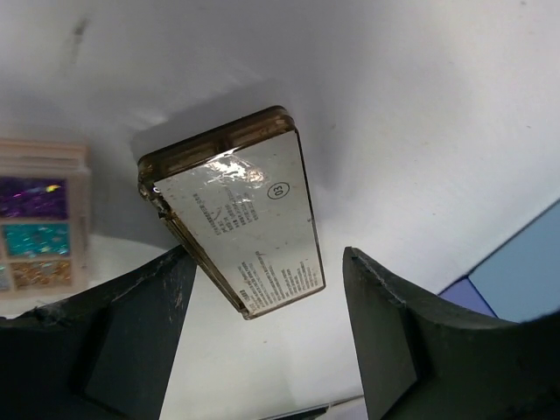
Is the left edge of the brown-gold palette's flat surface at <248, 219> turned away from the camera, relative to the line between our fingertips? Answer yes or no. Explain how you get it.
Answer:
Normal (right, down, forward): (0.35, 0.69, -0.63)
Line between the fingertips: (1.00, 0.01, -0.01)
Result: no
